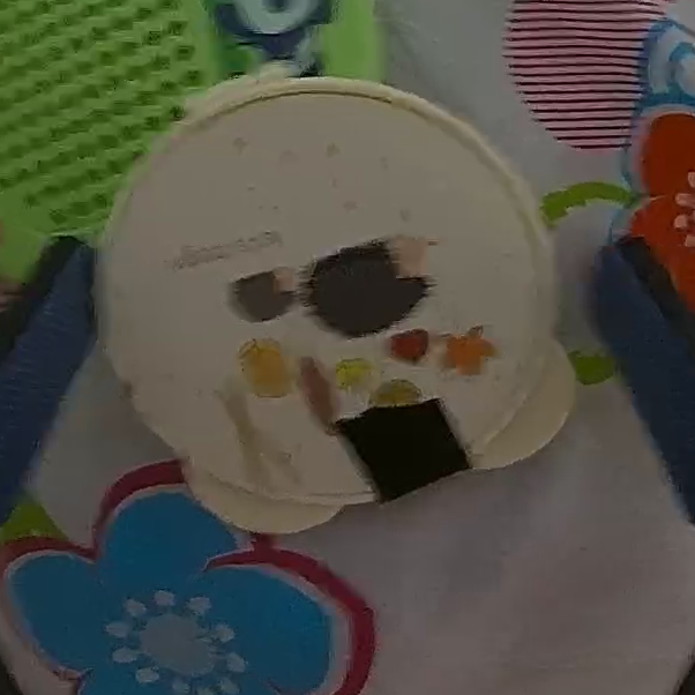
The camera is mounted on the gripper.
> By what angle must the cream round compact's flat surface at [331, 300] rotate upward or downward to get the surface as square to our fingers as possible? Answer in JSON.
{"turn": "down", "degrees": 17}
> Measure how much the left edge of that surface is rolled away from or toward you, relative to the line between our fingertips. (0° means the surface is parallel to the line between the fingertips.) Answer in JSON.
{"direction": "none", "degrees": 0}
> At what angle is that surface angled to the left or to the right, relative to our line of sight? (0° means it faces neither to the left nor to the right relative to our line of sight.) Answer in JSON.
{"direction": "left", "degrees": 1}
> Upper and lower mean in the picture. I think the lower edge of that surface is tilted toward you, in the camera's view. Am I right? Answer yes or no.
no
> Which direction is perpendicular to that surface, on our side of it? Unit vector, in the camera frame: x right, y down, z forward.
x=0.00, y=0.35, z=-0.94
